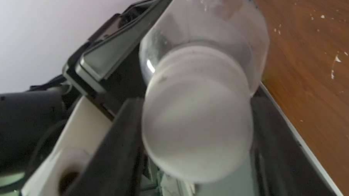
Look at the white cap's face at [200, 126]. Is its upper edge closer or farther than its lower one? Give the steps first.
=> Normal (right, down, forward): x=-0.09, y=0.40, z=-0.91
Result: Closer.
